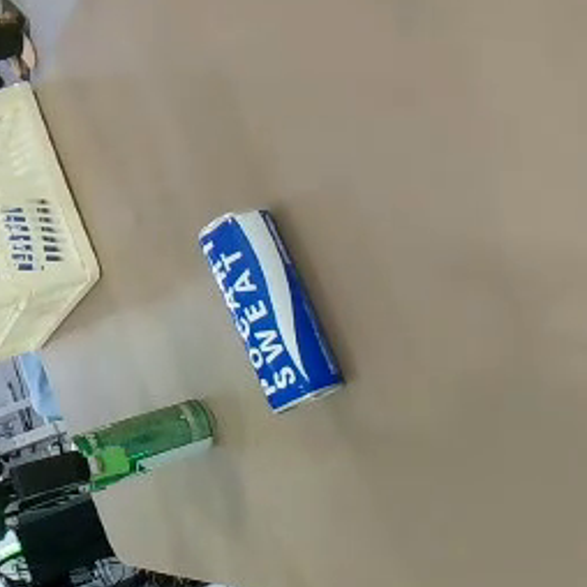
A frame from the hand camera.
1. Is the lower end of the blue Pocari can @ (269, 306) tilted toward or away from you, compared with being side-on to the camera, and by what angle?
Toward me by 11 deg
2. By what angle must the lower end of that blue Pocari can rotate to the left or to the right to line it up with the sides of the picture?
Turn it to the left by 22 deg
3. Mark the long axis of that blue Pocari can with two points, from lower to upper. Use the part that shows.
(306, 400) and (229, 213)
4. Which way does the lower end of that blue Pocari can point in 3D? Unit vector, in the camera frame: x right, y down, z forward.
(0.37, 0.91, -0.19)
